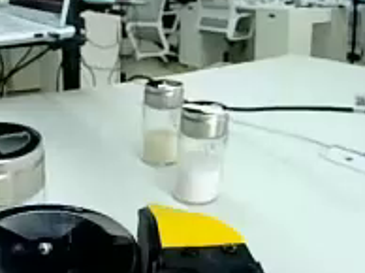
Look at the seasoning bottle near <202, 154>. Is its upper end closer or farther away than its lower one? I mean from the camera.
Closer

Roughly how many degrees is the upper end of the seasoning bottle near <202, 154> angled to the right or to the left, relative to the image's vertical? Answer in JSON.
{"direction": "right", "degrees": 5}

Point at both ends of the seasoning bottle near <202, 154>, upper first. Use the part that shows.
<206, 105> and <197, 203>

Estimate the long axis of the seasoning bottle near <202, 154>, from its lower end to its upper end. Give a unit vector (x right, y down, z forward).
(0.04, -0.95, -0.32)

